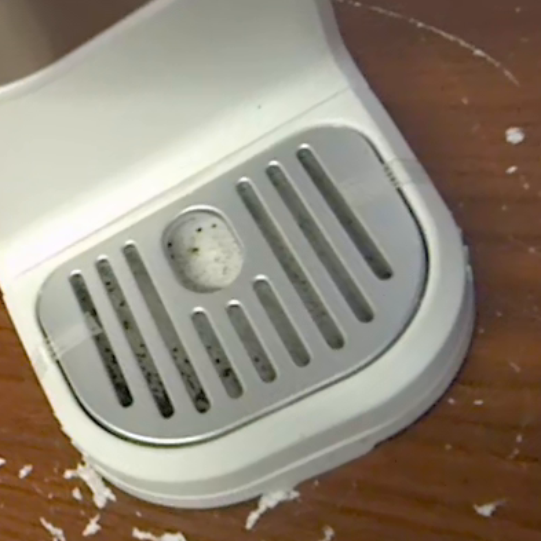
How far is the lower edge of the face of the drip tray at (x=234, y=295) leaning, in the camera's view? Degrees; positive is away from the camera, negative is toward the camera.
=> -26
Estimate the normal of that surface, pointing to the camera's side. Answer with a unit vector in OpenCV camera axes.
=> (-0.19, -0.45, -0.88)
